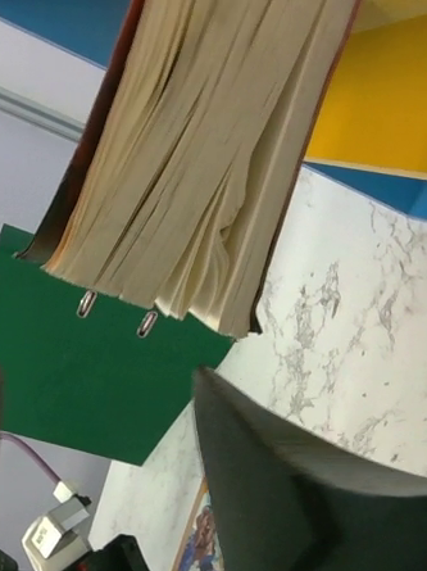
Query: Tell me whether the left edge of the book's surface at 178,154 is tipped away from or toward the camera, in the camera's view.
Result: Toward the camera.
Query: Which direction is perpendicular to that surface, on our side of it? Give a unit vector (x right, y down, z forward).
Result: x=0.34, y=0.25, z=-0.91
